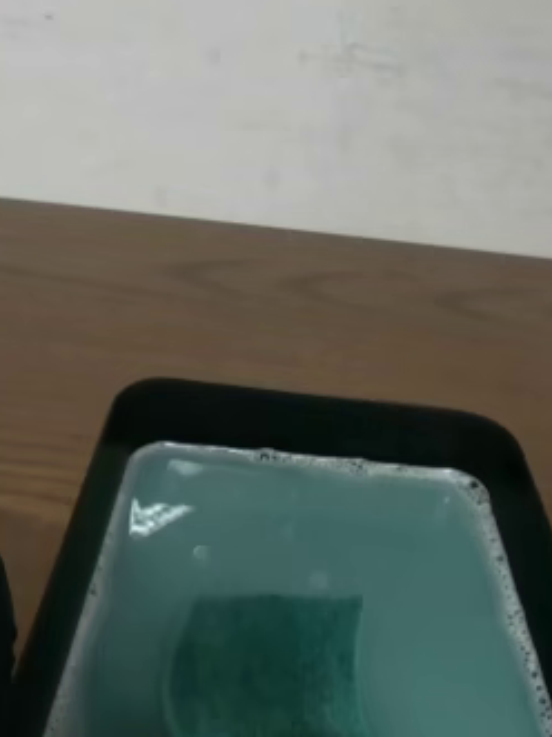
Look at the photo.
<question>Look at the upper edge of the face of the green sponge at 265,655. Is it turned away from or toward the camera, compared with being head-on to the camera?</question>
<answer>Away</answer>
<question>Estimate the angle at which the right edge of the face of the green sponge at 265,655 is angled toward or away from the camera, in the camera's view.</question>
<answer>Away by 8°</answer>
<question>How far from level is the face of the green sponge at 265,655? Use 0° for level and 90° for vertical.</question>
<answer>1°</answer>
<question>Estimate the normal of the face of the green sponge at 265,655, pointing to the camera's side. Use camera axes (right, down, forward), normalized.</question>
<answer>x=0.12, y=-0.82, z=-0.56</answer>
